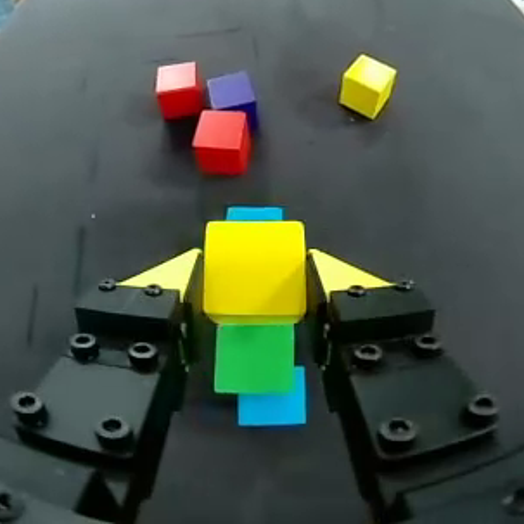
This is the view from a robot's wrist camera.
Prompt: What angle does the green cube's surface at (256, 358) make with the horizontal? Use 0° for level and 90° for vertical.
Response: 1°

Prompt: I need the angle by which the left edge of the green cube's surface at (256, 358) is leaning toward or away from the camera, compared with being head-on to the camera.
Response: away by 3°

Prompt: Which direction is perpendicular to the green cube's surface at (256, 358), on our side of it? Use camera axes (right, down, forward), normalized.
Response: (-0.04, -0.31, -0.95)

